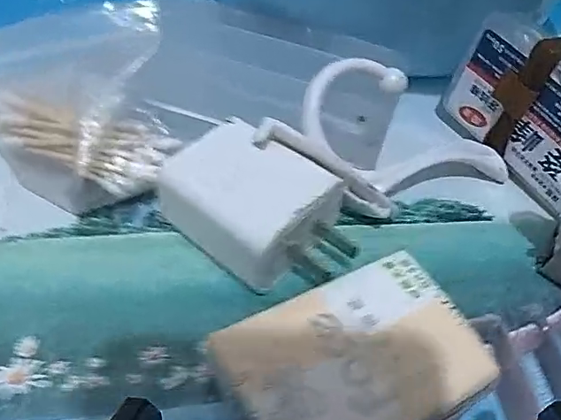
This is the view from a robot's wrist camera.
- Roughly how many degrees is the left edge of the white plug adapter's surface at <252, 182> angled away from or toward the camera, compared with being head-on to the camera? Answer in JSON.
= {"direction": "none", "degrees": 0}
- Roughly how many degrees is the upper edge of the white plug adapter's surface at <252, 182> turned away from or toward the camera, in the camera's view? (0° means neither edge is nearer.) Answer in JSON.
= {"direction": "away", "degrees": 43}
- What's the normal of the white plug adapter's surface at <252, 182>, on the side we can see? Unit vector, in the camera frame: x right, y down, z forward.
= [0.04, -0.64, -0.77]
